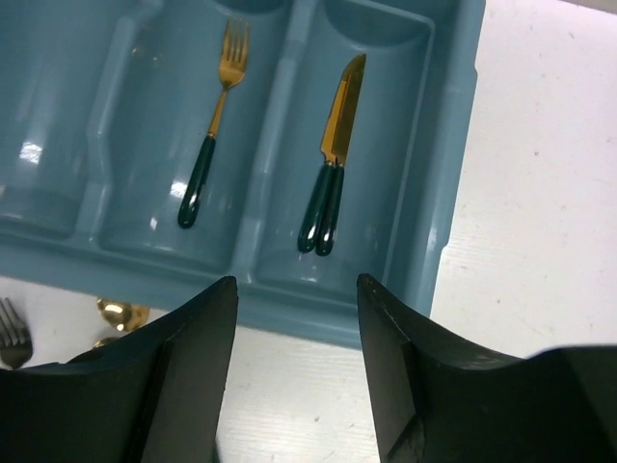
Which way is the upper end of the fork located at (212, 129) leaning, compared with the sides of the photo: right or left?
right
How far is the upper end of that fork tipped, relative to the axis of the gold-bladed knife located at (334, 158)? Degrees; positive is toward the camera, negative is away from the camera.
2
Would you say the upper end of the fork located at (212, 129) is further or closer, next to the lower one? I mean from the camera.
further
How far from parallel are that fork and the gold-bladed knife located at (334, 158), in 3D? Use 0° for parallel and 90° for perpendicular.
4°
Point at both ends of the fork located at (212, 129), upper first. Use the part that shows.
(245, 22) and (183, 228)
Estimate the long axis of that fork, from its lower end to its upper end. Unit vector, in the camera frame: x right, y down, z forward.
[0.25, -0.96, 0.11]
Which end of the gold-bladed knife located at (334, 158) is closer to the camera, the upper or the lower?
lower
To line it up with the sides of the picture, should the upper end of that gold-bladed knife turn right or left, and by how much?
turn it 11° left
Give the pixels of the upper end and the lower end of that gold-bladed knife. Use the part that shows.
(354, 52) and (315, 254)
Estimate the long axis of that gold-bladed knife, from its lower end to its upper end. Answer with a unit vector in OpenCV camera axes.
[0.19, -0.97, 0.14]
